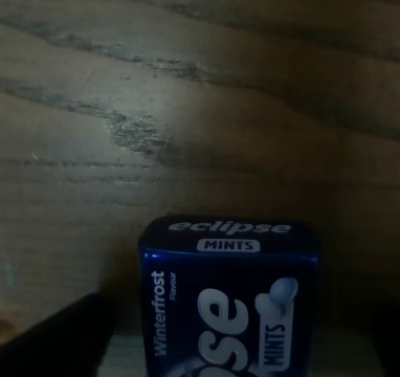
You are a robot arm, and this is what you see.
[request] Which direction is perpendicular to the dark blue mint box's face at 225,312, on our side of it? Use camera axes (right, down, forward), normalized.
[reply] [-0.14, 0.20, -0.97]
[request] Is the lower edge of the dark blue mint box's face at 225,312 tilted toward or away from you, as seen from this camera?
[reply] away from me
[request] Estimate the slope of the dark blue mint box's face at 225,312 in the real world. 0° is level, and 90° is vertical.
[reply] 1°
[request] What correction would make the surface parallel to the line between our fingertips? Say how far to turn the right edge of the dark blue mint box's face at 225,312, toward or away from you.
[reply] 0°
